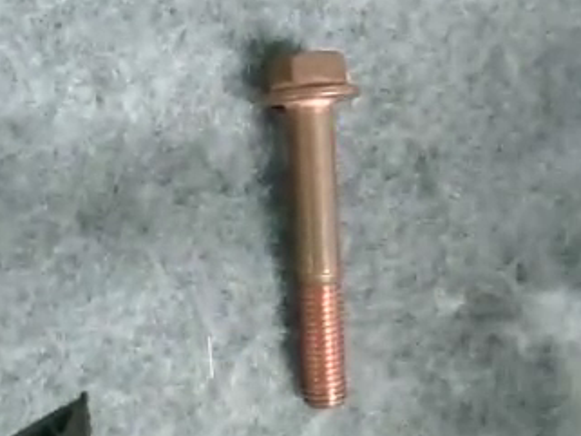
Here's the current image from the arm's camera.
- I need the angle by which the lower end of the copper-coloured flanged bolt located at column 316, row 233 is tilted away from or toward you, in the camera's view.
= 6° away
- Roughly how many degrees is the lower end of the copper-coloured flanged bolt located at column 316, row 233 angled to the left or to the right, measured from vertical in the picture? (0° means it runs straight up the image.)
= 3° right
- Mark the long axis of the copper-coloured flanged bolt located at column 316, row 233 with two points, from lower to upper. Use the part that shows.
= column 325, row 407 and column 307, row 52
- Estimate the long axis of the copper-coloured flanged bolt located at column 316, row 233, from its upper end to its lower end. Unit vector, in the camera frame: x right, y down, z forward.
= x=0.07, y=0.99, z=0.07
